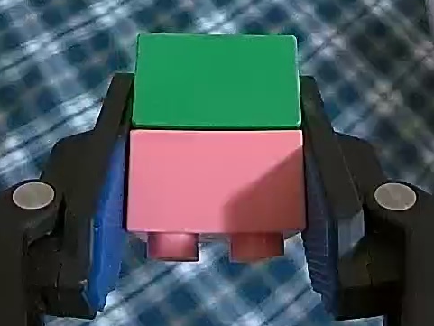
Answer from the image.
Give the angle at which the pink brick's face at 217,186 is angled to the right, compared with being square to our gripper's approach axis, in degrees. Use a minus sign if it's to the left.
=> 0
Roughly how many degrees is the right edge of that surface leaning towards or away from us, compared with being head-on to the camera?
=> away by 1°
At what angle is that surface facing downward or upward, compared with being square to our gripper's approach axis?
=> up by 41°
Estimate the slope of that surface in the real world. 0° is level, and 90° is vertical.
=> 18°
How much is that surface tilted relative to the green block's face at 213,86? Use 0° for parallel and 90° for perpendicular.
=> 10°
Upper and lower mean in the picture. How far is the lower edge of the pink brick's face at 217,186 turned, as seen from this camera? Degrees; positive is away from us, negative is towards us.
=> -1
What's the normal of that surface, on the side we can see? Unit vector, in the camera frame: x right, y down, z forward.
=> x=0.02, y=-0.06, z=-1.00
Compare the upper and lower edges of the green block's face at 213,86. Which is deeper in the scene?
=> upper
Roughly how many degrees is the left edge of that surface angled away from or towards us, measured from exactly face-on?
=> 0°
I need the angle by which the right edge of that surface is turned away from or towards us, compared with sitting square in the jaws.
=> towards by 1°
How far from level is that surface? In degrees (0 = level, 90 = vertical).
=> 8°
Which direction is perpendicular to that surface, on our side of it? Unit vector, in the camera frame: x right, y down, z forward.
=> x=0.01, y=-0.23, z=-0.97
